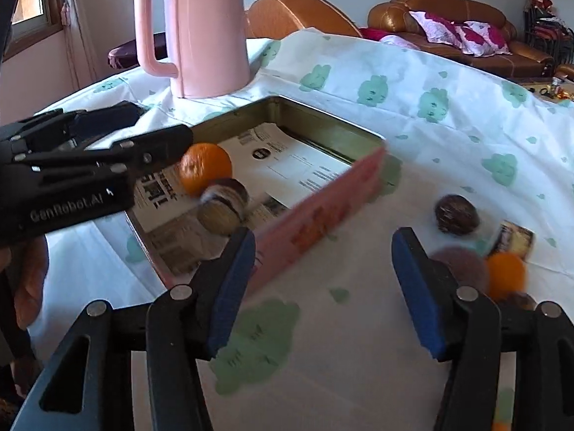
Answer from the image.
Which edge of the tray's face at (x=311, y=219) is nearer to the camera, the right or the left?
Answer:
the left edge
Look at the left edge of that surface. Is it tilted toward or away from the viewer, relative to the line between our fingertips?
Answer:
toward the viewer
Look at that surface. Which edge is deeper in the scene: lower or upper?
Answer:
the lower edge
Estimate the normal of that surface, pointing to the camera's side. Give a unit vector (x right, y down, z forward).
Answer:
(0.67, 0.46, -0.58)
